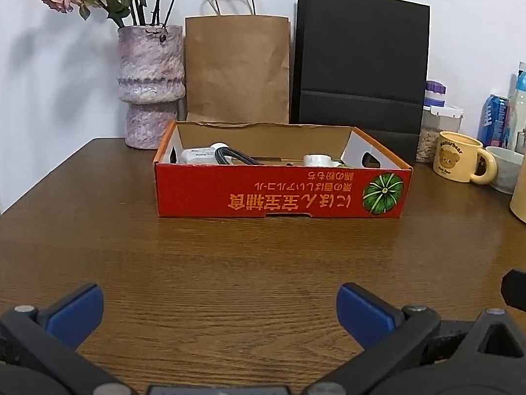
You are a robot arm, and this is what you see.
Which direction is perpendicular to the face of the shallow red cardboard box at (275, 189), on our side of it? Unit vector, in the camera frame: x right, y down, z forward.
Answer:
x=0.13, y=0.47, z=-0.87
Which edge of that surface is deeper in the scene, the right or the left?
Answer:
the right edge
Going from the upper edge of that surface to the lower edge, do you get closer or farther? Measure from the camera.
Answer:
farther
